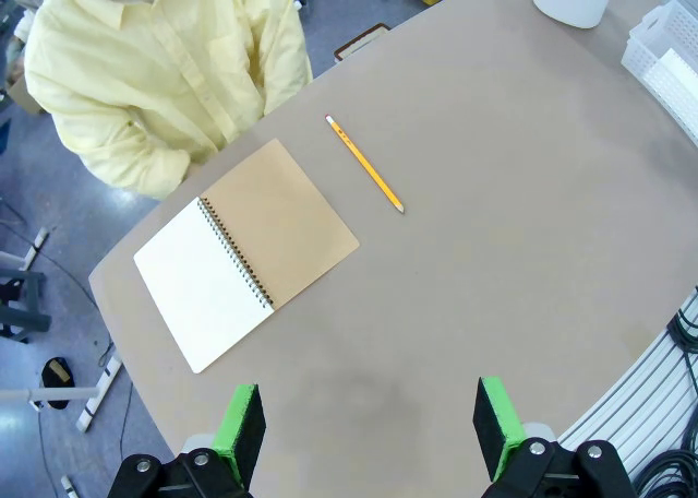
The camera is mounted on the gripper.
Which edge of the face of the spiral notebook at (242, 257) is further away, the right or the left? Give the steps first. Normal (right, down, forward): (-0.16, -0.23, -0.96)
Result: Left.
